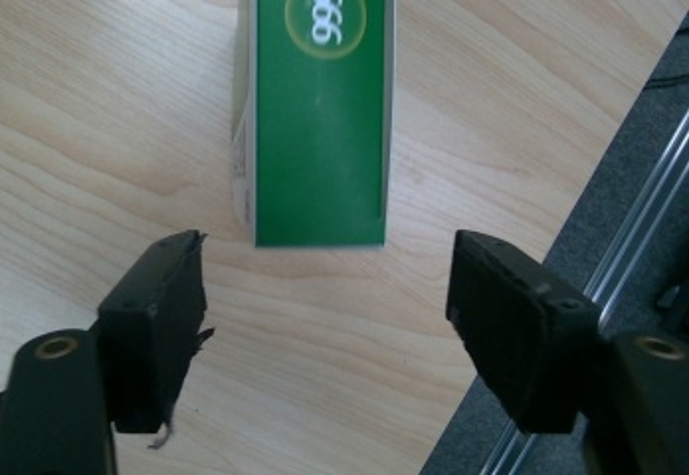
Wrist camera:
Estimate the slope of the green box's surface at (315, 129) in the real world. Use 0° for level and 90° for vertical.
5°
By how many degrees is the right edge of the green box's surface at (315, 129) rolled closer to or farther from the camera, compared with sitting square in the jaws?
2° farther
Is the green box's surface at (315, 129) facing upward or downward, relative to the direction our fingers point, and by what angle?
9° up
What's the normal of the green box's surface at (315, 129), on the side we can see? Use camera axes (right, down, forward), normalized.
x=0.16, y=0.16, z=-0.97
